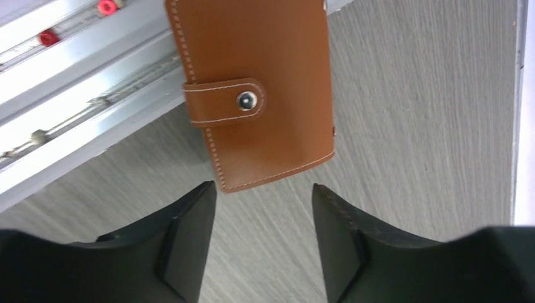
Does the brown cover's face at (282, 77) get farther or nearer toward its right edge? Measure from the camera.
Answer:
Farther
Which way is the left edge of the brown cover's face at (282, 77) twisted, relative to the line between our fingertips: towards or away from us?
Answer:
Towards
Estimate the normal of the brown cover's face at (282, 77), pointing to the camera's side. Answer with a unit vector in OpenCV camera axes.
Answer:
[0.34, 0.36, -0.87]
